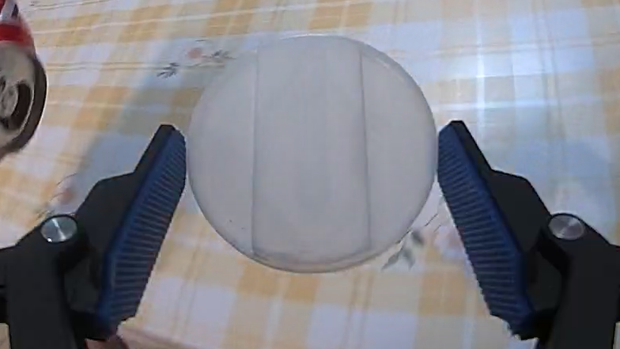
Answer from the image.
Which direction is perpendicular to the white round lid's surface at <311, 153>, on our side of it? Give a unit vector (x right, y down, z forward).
[-0.07, -0.18, -0.98]

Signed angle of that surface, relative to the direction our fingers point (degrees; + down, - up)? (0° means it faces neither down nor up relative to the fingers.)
-44

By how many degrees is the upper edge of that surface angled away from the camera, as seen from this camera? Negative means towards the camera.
13

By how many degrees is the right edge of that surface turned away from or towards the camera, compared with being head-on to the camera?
4 degrees towards the camera

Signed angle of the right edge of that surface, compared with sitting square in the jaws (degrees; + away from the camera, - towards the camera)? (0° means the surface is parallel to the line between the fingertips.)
-4

